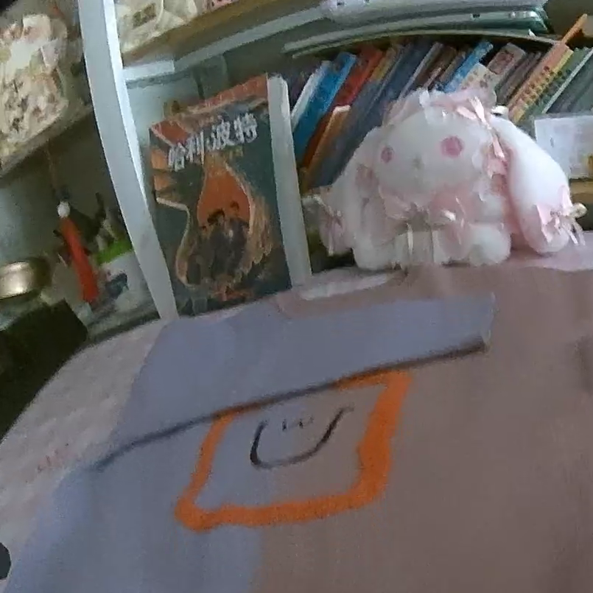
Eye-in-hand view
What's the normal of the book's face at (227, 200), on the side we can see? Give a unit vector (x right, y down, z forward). [-0.49, 0.23, -0.84]
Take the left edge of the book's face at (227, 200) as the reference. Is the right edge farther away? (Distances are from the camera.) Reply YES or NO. NO
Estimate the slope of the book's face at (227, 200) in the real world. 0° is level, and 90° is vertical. 77°
